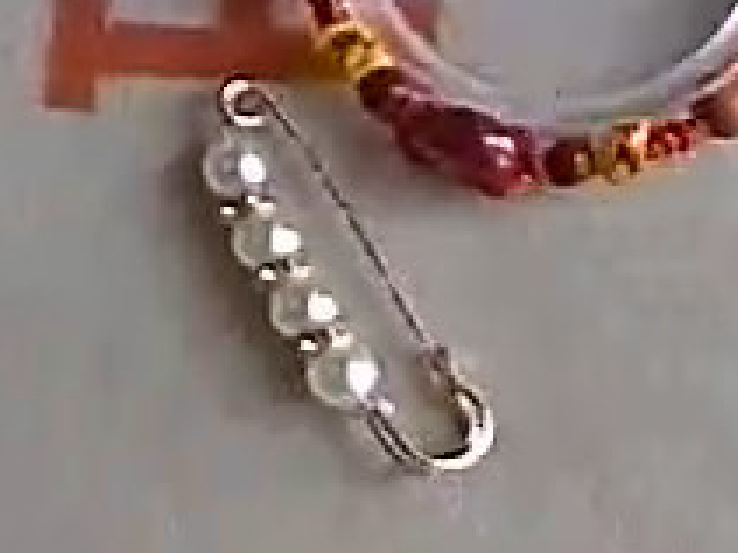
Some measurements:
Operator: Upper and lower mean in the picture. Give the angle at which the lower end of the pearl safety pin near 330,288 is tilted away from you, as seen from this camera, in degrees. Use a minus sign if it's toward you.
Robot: -7
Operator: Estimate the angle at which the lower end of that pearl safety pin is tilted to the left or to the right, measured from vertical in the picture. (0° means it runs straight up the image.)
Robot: Right by 31°
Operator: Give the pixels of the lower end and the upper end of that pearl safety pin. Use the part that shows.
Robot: 447,483 and 214,89
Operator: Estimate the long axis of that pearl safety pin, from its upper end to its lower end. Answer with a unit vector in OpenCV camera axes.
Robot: [0.49, 0.86, -0.12]
